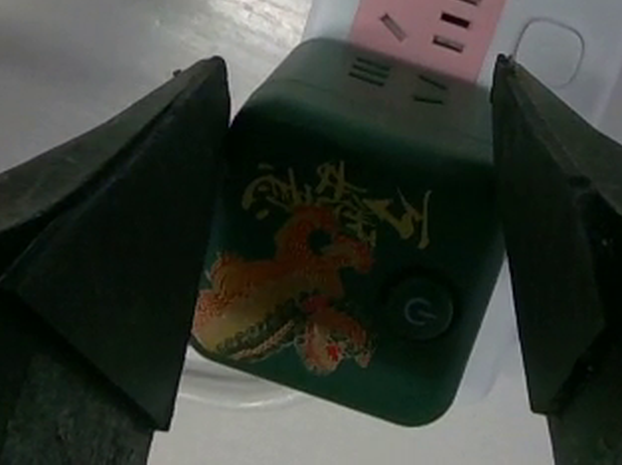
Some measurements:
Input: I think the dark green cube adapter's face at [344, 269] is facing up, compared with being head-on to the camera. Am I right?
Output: no
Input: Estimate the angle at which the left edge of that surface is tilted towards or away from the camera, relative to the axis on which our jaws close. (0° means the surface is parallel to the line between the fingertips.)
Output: away by 5 degrees
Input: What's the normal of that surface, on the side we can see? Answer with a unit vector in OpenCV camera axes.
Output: [-0.19, 0.43, -0.88]
